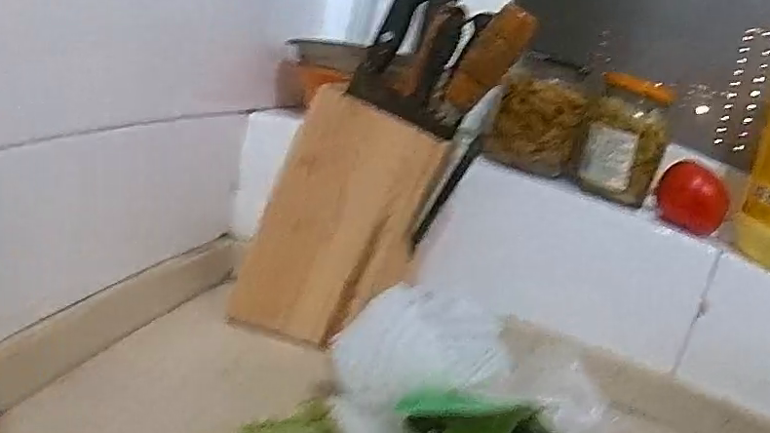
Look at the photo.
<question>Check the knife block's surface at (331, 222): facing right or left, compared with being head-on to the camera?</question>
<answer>left</answer>
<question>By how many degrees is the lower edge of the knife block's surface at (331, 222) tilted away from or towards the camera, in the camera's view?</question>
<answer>11 deg away</answer>
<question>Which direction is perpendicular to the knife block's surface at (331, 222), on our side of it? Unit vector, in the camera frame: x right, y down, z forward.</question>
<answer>(-0.25, 0.17, -0.95)</answer>
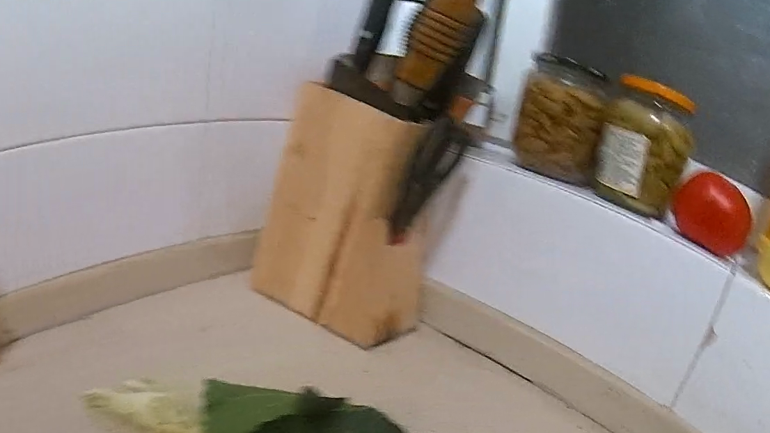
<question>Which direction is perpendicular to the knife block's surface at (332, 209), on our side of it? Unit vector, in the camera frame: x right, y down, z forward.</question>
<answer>(-0.60, 0.09, -0.79)</answer>
